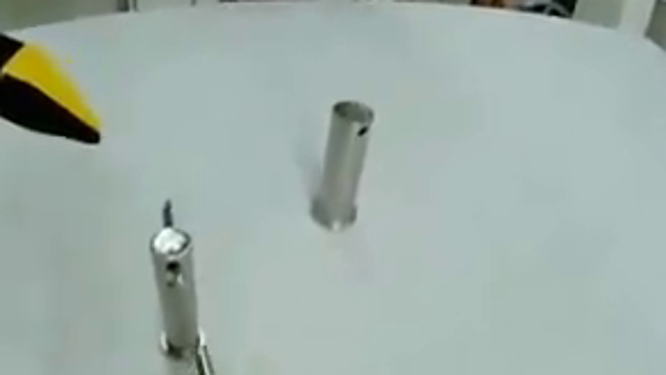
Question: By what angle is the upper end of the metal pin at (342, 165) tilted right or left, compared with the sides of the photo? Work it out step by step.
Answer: Ends: upper (353, 101); lower (330, 229)
Result: 11° right

